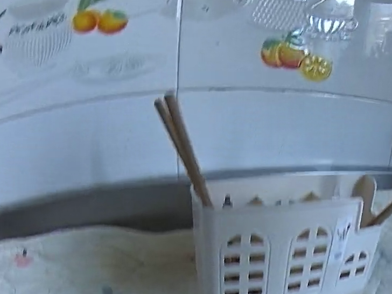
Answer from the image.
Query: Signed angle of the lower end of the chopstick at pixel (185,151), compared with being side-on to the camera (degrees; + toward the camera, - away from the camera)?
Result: -2
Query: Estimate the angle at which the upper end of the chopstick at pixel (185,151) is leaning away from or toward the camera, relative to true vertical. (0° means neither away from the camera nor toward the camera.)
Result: Away by 13 deg
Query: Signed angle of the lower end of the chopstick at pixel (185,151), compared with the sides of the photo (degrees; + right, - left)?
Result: 23
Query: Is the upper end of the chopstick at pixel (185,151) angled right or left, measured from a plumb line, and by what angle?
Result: Left by 21 deg
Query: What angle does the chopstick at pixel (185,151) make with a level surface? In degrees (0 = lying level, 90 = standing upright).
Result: 66 deg
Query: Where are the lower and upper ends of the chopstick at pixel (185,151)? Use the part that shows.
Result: (209,208) and (162,95)
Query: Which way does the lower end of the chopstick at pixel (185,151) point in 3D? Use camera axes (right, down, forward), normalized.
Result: [0.39, 0.92, 0.04]
